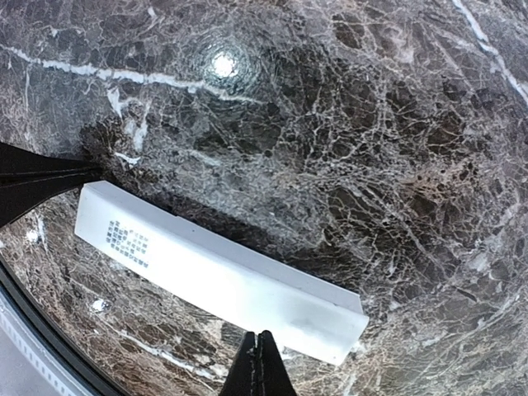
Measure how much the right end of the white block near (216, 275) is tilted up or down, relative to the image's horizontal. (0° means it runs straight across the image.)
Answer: 26 degrees down.
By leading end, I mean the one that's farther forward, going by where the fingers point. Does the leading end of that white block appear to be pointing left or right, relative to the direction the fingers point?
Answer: Left.
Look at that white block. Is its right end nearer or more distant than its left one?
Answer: Nearer.
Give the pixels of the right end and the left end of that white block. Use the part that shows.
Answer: (362, 336) and (78, 197)
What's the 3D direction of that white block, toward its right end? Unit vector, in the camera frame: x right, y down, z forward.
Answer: (0.91, 0.39, -0.12)
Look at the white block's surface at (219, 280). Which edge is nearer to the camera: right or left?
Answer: The right edge.
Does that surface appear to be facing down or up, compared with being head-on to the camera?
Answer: Down.
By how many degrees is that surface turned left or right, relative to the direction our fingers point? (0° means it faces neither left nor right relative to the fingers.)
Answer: 12 degrees left.
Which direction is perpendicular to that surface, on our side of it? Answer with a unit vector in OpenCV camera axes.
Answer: (-0.18, 0.12, -0.98)
